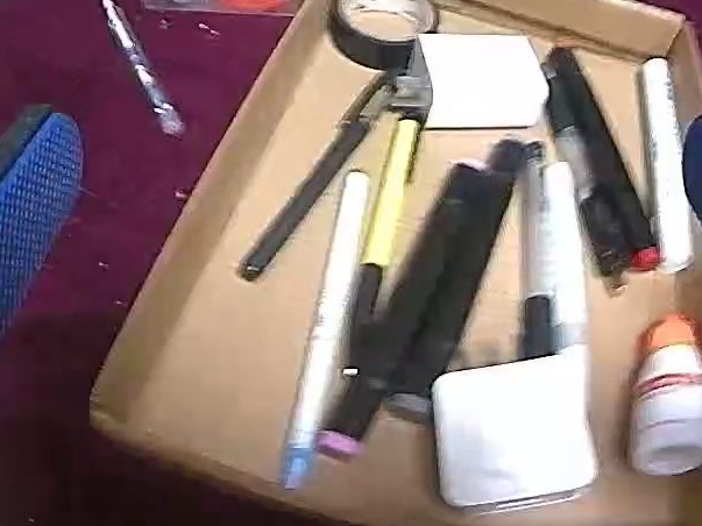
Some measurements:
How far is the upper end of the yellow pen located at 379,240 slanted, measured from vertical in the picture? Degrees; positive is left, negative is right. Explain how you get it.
Ends: upper 410,114; lower 348,364
Result: -14

